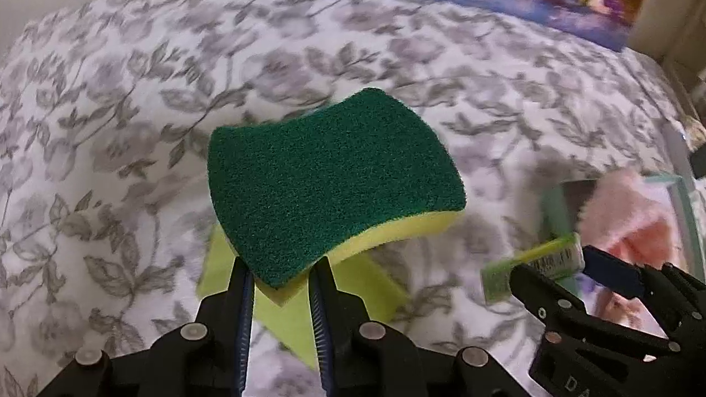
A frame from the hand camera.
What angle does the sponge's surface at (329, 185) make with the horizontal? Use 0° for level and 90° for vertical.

6°

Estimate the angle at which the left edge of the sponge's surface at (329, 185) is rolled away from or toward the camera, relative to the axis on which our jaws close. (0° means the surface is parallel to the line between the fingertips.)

4° away

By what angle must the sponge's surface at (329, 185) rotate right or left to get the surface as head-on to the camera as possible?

turn it 4° left

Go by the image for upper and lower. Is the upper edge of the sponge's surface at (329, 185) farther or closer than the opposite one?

farther

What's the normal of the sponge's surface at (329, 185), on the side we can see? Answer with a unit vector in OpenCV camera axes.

x=0.13, y=-0.48, z=-0.87

